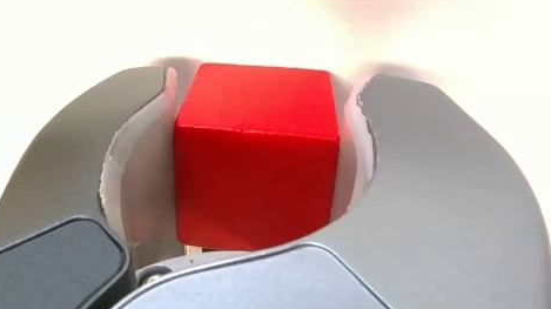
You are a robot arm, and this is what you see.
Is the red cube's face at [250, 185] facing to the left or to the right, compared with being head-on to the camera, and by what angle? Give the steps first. Normal (right, down, forward): [-0.03, 0.52, -0.85]
Result: To the left by 5°
